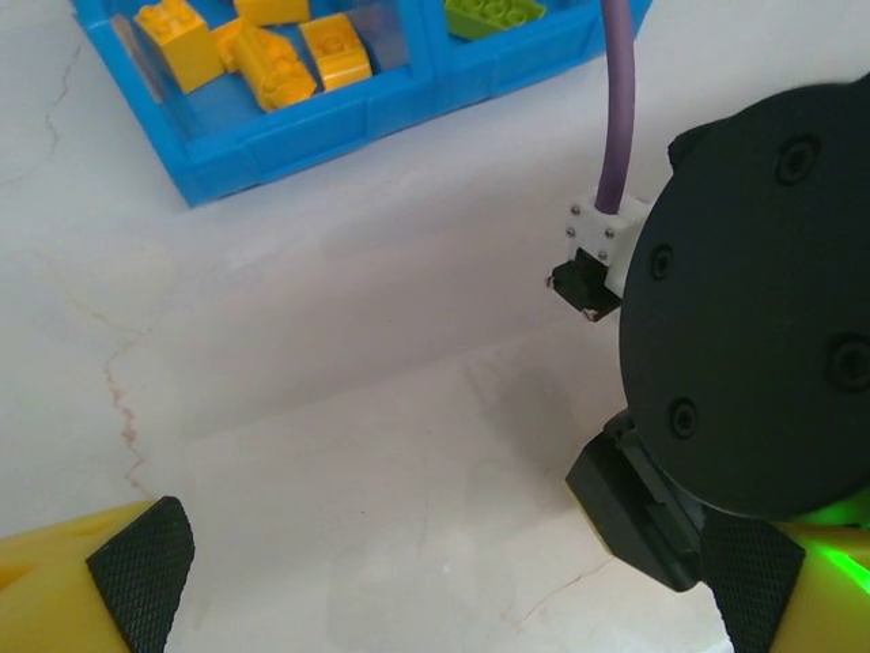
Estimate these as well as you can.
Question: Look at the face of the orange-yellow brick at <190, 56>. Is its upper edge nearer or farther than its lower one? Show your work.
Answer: Normal (right, down, forward): [0.62, 0.71, -0.33]
Result: Nearer.

